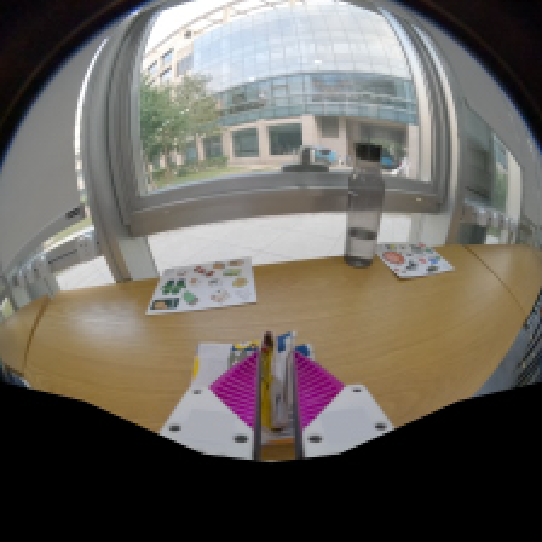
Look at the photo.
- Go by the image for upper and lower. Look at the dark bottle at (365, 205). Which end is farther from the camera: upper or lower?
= The lower end.
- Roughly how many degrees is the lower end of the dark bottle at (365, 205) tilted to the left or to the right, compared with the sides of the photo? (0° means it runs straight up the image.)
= 5° to the left.
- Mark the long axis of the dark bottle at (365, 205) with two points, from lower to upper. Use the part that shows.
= (357, 266) and (367, 144)
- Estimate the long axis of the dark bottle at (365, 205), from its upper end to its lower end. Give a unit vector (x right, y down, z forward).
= [0.05, 0.86, 0.51]
